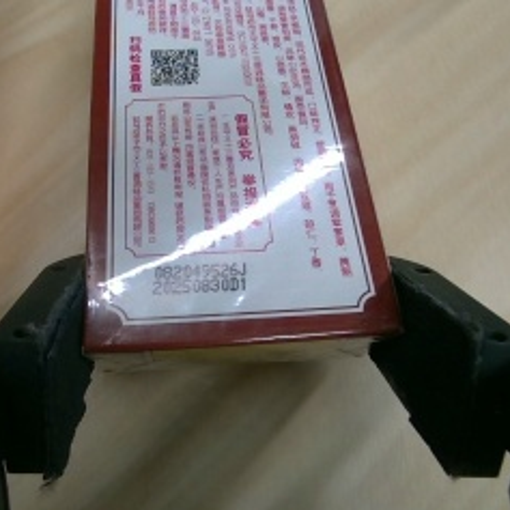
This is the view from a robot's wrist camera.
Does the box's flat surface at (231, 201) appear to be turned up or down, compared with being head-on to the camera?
Up.
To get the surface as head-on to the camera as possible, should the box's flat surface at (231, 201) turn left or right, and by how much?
Turn it left by 3°.
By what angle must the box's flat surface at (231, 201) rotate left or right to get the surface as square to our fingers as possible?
Turn it right by 2°.
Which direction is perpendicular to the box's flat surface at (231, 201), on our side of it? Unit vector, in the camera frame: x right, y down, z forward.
(0.09, -0.36, -0.93)
